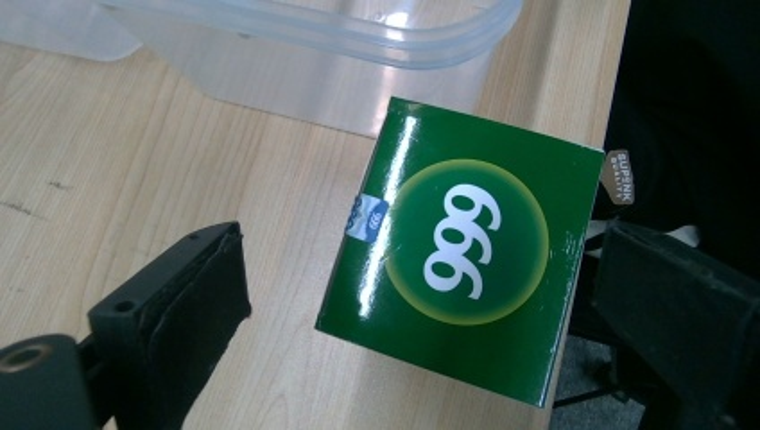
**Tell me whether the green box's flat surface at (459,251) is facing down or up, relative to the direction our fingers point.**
Up

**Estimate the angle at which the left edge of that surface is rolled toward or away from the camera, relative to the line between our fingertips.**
Away from the camera by 5°

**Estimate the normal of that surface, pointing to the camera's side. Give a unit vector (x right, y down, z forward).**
(-0.09, -0.17, -0.98)

